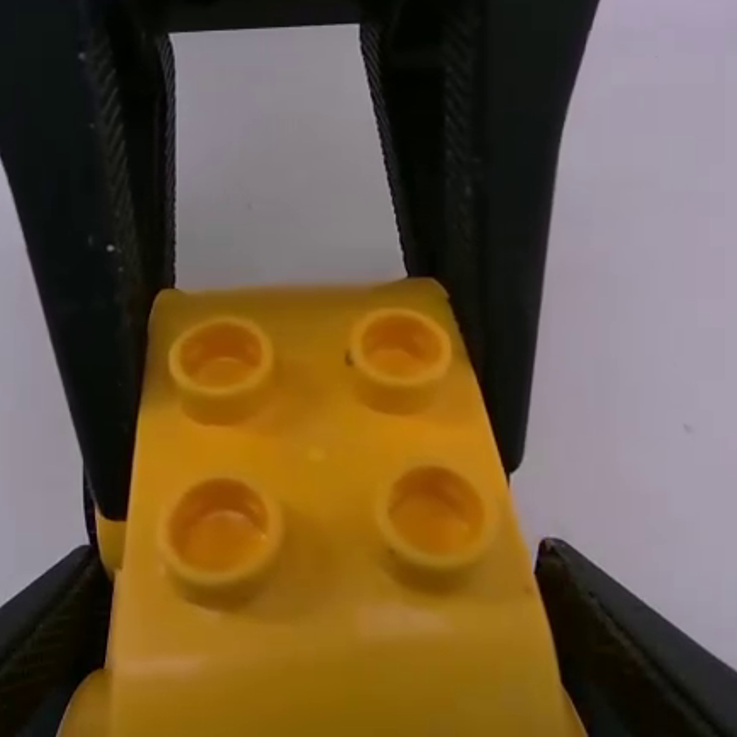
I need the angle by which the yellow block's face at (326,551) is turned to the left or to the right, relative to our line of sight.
5 degrees to the right

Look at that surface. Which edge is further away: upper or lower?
the upper edge

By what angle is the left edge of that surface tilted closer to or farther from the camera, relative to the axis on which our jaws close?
5 degrees closer to the camera

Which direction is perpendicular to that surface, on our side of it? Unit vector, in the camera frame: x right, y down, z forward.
[0.13, -0.59, -0.80]

